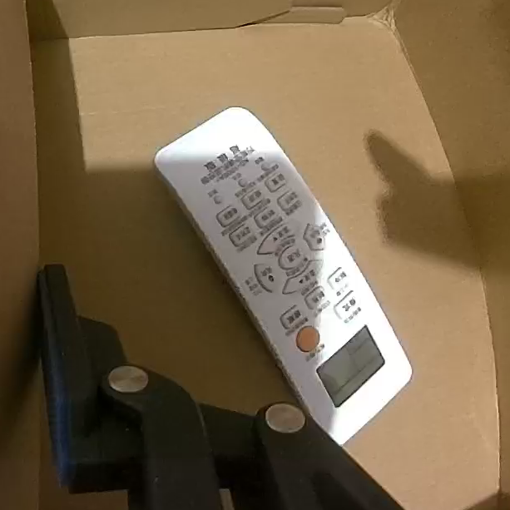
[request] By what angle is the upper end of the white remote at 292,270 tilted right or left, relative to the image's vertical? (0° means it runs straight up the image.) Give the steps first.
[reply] Ends: upper 195,122; lower 374,424
Result: 31 degrees left.
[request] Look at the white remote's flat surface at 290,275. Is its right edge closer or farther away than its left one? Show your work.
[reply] Normal (right, down, forward): [0.30, -0.15, -0.94]
Result: Farther away.
